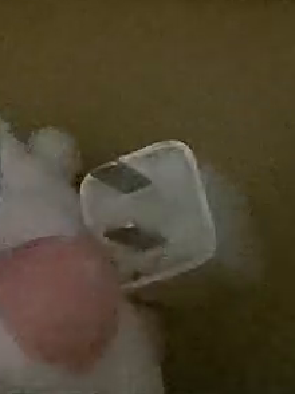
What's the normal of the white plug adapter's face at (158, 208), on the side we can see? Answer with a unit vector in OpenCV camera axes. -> (-0.34, -0.06, -0.94)
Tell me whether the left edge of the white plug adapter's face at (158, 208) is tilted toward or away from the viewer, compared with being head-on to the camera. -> Away.
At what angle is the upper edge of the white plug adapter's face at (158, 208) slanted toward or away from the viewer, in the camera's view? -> 3 degrees away.
